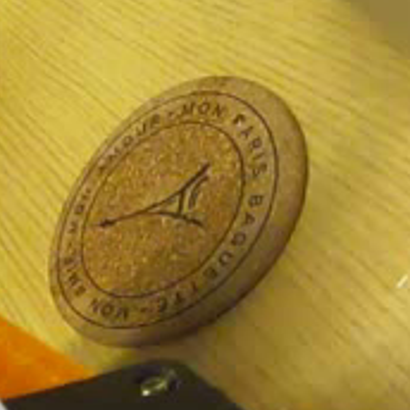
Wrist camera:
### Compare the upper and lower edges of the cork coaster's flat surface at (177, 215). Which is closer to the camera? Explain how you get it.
Normal (right, down, forward): (-0.59, -0.29, -0.75)
Result: lower

